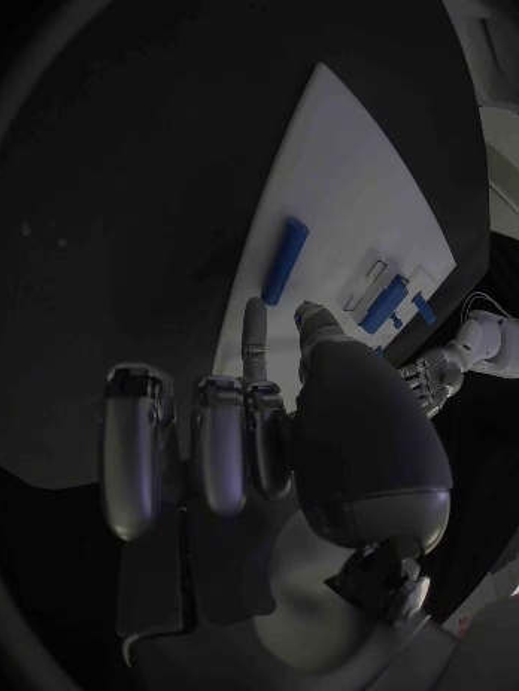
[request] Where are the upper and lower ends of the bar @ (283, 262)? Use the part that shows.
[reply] (301, 221) and (267, 304)
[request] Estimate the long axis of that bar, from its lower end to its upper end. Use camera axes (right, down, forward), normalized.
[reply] x=0.31, y=-0.61, z=-0.73
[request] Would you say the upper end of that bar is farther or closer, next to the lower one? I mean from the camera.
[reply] closer
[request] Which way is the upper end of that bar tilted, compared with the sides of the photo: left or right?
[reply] right
